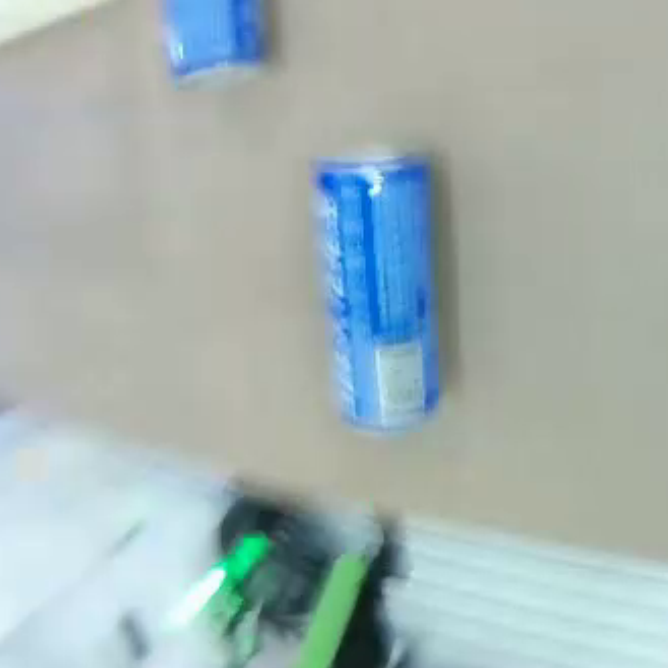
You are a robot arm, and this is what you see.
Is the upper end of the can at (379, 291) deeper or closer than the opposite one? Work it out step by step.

Ends: upper (370, 153); lower (394, 429)
Axis, lower to upper (right, down, forward): [-0.11, -0.94, -0.31]
Result: Closer

